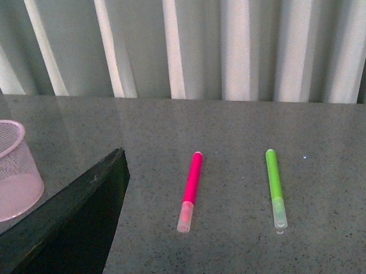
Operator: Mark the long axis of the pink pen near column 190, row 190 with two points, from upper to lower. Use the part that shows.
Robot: column 198, row 151 and column 182, row 232
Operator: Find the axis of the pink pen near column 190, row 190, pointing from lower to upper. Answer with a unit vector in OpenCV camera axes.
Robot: x=0.17, y=-0.64, z=0.75
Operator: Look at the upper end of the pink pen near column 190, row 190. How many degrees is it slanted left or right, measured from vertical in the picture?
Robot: Right by 11°
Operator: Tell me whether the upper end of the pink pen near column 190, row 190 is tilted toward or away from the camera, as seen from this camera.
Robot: Away from the camera
